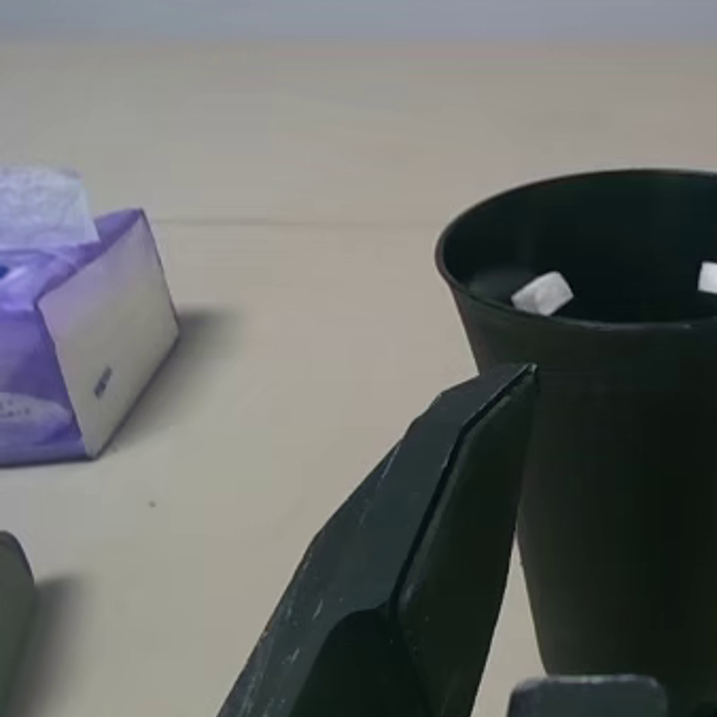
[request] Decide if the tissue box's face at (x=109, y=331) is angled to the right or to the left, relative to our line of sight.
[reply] right
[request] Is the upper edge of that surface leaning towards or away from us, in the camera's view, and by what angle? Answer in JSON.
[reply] {"direction": "away", "degrees": 6}
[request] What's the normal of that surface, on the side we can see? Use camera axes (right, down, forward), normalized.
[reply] x=0.98, y=-0.04, z=-0.21
